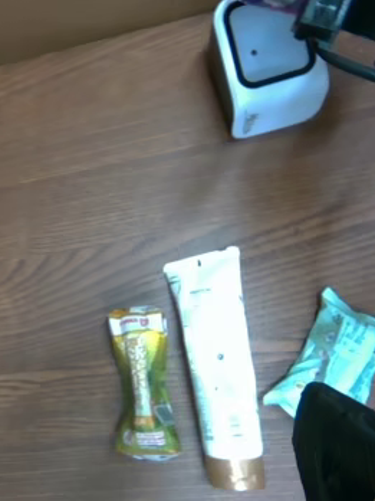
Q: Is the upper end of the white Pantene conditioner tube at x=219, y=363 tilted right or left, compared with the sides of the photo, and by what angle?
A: 10 degrees left
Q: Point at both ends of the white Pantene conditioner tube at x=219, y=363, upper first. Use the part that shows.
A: x=200, y=251 and x=241, y=490
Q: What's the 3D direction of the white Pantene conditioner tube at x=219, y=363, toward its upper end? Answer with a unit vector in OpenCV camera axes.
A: [-0.15, -0.95, 0.28]
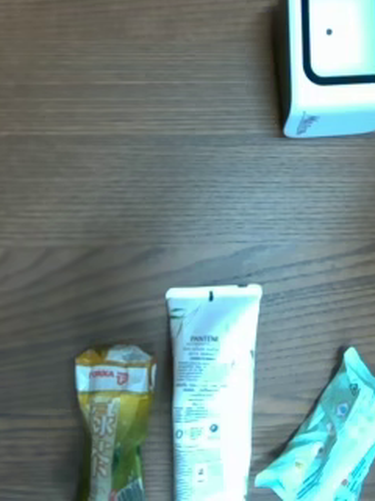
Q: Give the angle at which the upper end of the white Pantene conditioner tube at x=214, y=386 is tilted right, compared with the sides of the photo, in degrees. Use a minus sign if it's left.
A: 1
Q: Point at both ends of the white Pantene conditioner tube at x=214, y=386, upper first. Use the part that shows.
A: x=216, y=284 and x=211, y=500
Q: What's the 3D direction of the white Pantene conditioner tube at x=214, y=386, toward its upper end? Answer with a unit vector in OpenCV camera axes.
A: [0.03, -0.99, 0.15]
